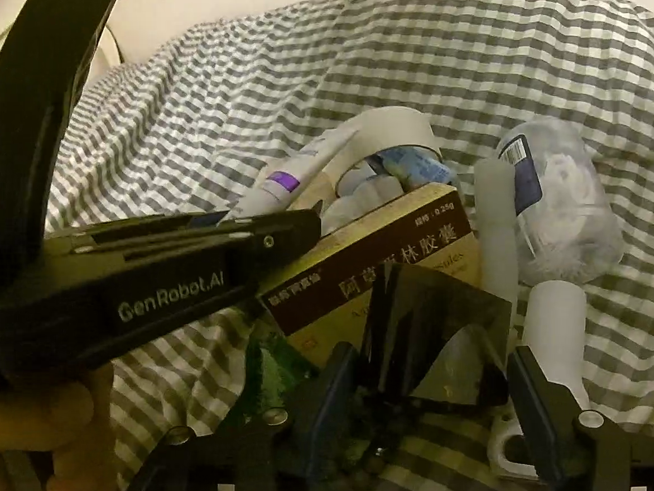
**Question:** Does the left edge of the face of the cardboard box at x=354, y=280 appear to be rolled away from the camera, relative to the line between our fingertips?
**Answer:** no

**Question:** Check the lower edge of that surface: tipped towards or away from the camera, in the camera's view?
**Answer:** away

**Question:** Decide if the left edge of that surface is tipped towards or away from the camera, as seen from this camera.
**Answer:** towards

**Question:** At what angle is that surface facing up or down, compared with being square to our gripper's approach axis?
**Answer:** 0°

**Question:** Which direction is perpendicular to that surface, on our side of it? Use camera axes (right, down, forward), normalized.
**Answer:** (0.11, 0.20, -0.97)

